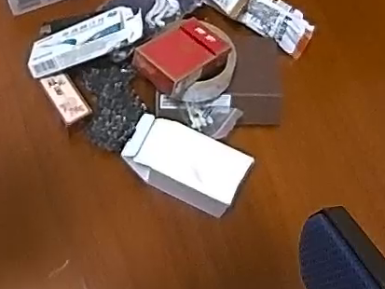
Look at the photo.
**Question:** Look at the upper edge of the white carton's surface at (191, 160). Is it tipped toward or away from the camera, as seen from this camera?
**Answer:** away

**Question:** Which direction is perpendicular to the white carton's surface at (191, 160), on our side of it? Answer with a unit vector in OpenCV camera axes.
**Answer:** x=0.01, y=-0.32, z=-0.95

